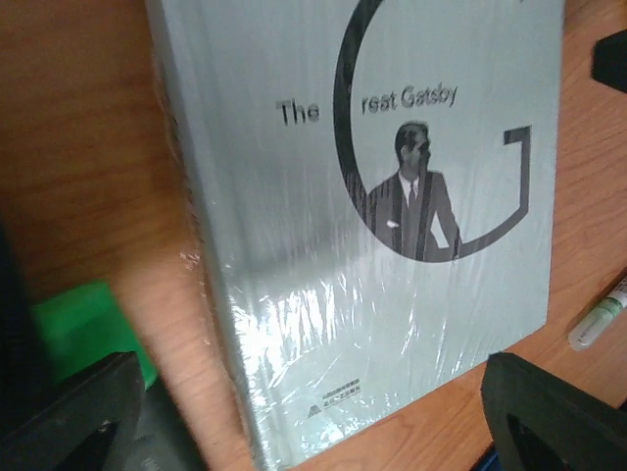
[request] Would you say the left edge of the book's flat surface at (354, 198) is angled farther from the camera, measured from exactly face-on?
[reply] nope
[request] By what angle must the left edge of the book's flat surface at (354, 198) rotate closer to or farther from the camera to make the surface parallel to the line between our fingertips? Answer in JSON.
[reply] {"turn": "farther", "degrees": 28}
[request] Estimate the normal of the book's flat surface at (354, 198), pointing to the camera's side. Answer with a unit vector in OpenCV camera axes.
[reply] [0.47, 0.19, -0.86]
